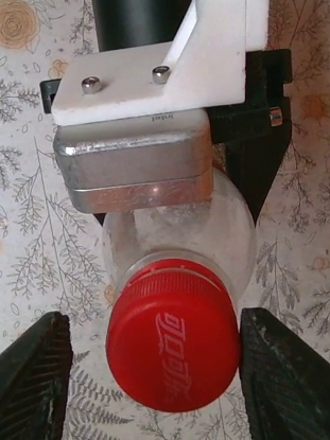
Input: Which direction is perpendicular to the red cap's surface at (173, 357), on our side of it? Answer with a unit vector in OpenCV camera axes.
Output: x=-0.05, y=0.28, z=-0.96
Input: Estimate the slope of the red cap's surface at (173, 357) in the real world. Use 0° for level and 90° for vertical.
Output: 13 degrees
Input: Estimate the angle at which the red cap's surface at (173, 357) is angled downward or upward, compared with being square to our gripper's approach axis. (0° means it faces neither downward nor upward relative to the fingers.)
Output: Up by 15 degrees
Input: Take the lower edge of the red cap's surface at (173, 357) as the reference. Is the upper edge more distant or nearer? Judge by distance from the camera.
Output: Nearer
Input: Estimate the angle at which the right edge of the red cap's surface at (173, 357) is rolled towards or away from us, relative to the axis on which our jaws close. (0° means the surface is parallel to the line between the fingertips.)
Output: Towards by 5 degrees
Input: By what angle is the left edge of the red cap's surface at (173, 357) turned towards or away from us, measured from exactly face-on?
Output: Away by 3 degrees
